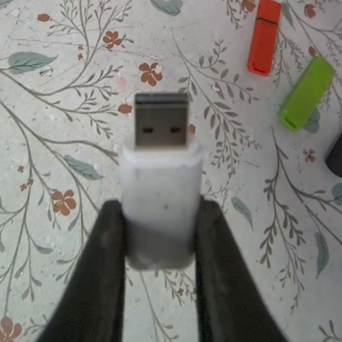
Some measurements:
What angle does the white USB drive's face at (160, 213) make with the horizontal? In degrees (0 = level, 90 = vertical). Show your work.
Normal (right, down, forward): x=0.03, y=0.62, z=-0.79
Up: x=0.21, y=0.16, z=-0.96
Result: 30 degrees
